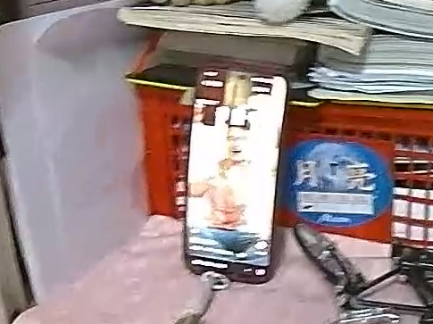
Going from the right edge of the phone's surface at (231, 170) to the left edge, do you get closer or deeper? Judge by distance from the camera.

Deeper

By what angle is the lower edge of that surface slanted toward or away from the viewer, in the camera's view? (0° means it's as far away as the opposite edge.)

Away by 8°

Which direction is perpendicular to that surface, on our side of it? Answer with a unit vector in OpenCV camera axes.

(-0.35, 0.12, -0.93)

